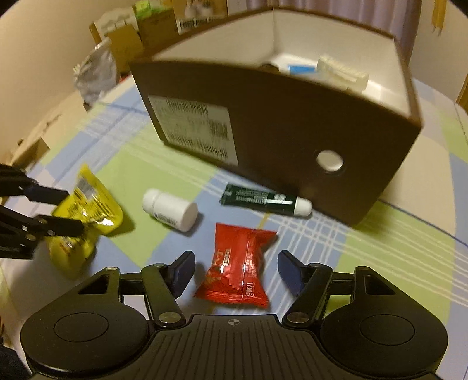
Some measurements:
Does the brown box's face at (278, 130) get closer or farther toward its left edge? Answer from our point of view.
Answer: Farther.
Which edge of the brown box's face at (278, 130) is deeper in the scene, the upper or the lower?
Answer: Lower.
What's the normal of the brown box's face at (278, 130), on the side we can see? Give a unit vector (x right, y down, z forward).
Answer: x=-0.53, y=0.72, z=-0.45
